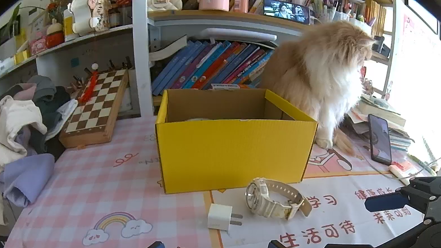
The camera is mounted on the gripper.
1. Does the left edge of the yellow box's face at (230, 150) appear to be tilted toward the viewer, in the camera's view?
Yes
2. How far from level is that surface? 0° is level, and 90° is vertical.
90 deg
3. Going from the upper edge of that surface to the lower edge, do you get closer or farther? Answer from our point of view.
Farther
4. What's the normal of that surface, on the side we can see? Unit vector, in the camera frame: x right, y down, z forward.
x=0.18, y=0.38, z=-0.91
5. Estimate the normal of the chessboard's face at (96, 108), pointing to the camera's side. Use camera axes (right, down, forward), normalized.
x=0.10, y=-0.68, z=-0.73
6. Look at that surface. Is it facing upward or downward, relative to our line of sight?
Up
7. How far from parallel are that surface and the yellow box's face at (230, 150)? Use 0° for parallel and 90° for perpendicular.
65 deg
